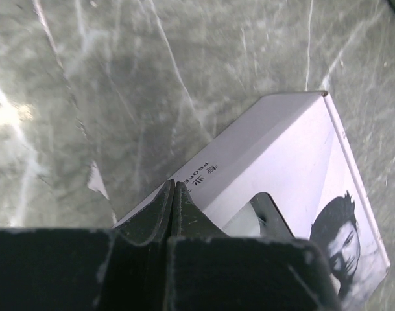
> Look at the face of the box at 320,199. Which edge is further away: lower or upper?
the lower edge
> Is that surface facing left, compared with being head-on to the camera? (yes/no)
no
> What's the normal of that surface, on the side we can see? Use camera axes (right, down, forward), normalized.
[0.47, 0.14, -0.87]
